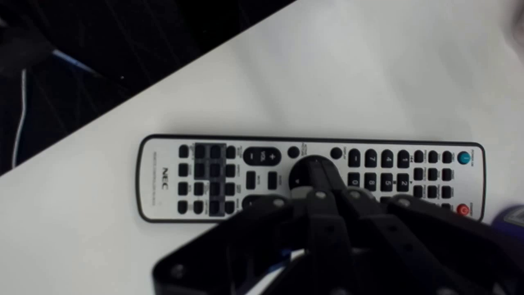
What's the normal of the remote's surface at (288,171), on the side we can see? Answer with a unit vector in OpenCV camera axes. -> [0.11, 0.00, -0.99]
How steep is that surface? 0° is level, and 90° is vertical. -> 2 degrees
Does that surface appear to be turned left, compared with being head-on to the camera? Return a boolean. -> false
